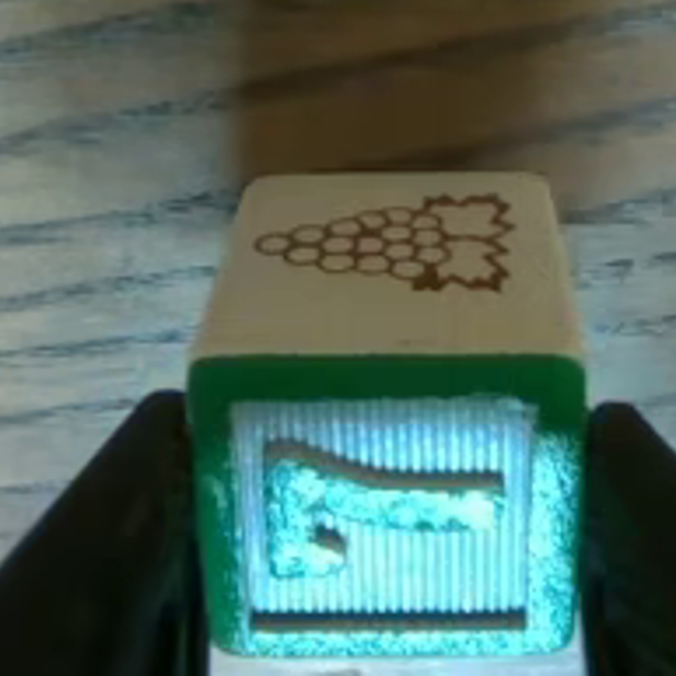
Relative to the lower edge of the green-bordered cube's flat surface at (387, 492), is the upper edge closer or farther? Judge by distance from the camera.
closer
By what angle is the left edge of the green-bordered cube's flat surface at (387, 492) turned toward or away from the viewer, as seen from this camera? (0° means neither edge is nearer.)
away by 1 degree
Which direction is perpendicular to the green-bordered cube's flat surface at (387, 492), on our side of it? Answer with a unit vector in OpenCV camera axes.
[-0.06, 0.46, -0.89]
